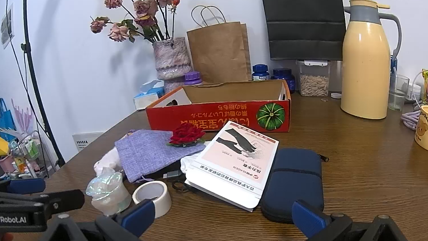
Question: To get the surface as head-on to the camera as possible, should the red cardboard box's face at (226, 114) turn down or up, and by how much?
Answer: turn it up by 23°

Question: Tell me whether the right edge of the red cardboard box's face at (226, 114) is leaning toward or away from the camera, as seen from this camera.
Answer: toward

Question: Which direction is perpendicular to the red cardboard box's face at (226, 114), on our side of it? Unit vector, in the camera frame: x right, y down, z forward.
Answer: [-0.24, 0.41, -0.88]

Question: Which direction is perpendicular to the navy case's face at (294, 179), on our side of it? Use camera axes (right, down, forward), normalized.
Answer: [-0.13, -0.92, -0.36]

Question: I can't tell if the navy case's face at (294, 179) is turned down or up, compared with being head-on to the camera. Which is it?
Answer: up

